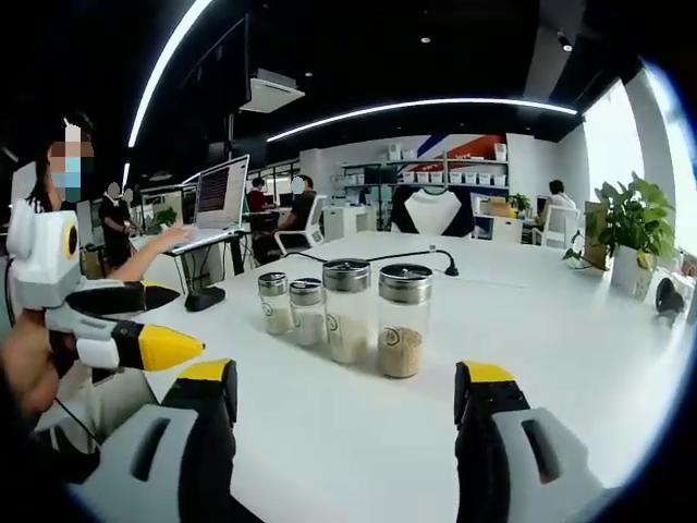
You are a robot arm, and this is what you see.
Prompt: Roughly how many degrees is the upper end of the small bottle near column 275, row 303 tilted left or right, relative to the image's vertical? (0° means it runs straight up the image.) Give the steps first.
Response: Ends: upper column 271, row 272; lower column 281, row 334
Result: 10° left

